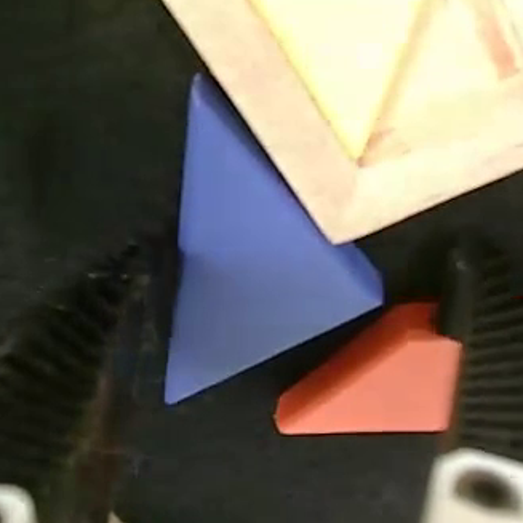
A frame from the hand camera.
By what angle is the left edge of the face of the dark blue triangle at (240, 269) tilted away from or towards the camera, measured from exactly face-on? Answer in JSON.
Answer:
{"direction": "away", "degrees": 6}
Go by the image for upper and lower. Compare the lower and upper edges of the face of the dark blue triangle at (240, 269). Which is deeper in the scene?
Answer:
the lower edge
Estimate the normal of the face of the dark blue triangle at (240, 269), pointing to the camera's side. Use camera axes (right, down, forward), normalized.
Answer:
(-0.06, 0.62, -0.79)
